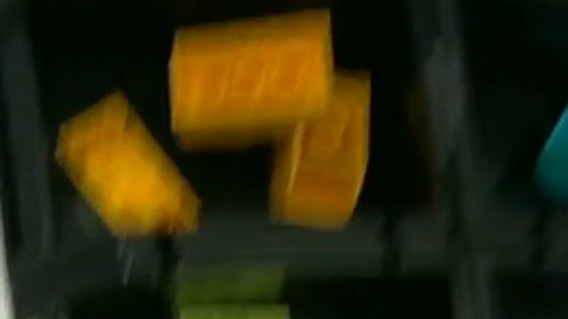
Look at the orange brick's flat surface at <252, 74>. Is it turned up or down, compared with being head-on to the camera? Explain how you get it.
Normal (right, down, forward): [-0.08, -0.39, -0.92]
Result: Up.
